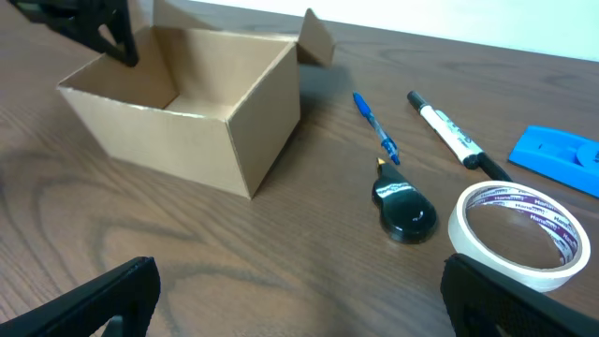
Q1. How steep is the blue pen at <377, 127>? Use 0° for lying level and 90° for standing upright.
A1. 1 deg.

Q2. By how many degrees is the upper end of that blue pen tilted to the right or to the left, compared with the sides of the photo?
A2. 34 deg left.

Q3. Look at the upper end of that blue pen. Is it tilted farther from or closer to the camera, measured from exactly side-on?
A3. Farther.

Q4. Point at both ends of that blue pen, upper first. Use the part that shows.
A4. <353, 92> and <401, 163>

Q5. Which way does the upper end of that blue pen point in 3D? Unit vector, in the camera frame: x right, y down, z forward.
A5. x=-0.23, y=-0.69, z=0.68

